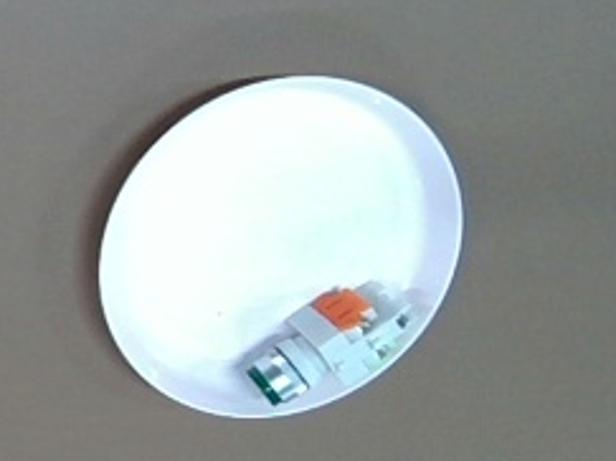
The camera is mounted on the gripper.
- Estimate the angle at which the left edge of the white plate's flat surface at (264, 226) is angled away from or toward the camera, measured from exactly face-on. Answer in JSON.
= {"direction": "toward", "degrees": 26}
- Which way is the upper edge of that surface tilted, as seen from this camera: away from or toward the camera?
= Toward.
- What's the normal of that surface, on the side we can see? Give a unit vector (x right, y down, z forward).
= (0.44, 0.32, -0.84)
